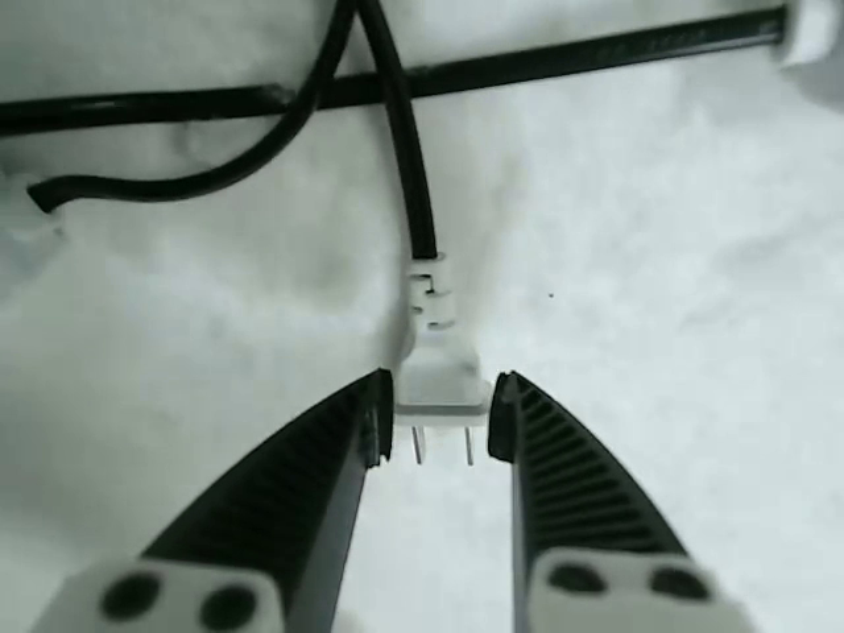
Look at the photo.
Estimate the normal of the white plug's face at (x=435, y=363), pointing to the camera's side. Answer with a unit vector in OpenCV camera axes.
[0.04, 0.37, -0.93]
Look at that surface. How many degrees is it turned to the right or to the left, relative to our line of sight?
4 deg to the right
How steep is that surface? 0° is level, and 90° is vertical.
12 deg
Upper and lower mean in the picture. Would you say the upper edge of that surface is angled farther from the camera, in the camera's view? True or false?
false
